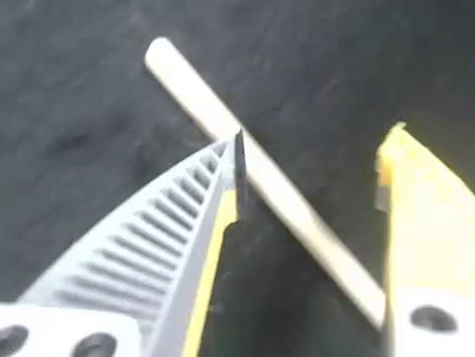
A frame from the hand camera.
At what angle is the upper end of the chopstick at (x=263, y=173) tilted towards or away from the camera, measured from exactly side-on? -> towards the camera by 25 degrees
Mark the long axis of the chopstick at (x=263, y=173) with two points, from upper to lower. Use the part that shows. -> (x=151, y=42) and (x=387, y=318)
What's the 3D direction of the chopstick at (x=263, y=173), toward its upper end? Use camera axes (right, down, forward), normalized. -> [-0.62, -0.70, -0.36]
